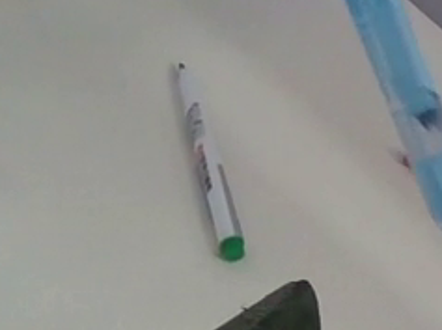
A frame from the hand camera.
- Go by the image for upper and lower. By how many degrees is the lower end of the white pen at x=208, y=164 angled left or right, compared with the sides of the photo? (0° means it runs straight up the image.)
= 16 degrees right.
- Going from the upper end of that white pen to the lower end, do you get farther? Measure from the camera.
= No.
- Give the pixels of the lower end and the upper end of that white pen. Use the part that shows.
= x=235, y=260 and x=180, y=64
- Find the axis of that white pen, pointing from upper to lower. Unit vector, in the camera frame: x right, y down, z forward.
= [0.18, 0.68, -0.71]
